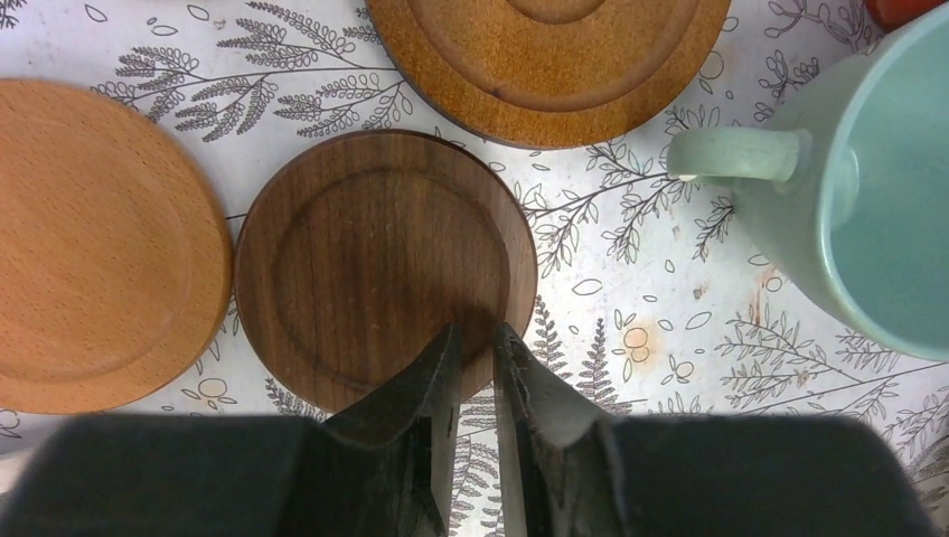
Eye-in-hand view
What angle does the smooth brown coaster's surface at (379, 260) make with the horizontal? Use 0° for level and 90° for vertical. 3 degrees
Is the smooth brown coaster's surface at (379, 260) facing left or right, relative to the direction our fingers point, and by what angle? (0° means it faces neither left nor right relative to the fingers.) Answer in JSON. {"direction": "right", "degrees": 12}
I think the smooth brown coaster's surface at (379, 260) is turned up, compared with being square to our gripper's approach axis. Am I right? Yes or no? yes
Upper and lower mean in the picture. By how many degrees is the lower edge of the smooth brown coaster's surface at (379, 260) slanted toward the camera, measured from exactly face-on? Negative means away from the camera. -11
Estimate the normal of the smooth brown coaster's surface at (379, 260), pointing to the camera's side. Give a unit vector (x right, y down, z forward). x=0.15, y=0.20, z=-0.97
